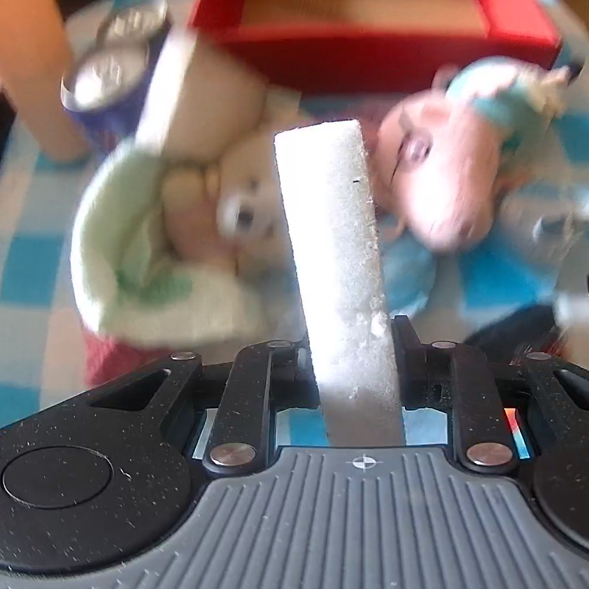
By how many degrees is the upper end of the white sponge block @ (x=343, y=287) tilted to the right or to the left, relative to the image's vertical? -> to the left by 7°
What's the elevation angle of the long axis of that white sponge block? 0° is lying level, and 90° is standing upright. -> 26°
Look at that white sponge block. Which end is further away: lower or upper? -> the lower end
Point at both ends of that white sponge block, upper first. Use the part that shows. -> (x=323, y=123) and (x=366, y=451)
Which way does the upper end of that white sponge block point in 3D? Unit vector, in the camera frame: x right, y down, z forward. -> x=-0.13, y=-0.98, z=-0.13
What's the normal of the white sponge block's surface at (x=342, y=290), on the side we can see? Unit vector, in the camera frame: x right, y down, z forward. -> x=-0.13, y=0.15, z=-0.98
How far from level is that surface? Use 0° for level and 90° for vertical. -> 27°
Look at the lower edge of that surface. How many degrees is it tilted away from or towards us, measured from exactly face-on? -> away from us by 8°
